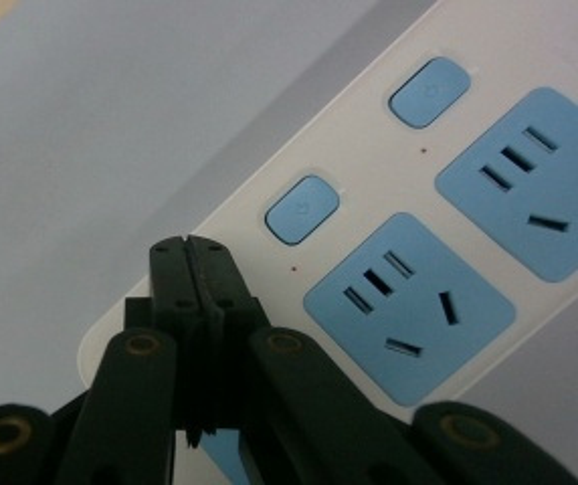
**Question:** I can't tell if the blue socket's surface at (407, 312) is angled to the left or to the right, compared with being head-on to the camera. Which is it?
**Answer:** right

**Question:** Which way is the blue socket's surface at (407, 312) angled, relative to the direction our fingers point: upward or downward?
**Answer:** up

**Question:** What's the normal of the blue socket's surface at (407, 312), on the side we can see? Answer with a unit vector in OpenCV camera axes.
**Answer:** (0.07, -0.12, -0.99)

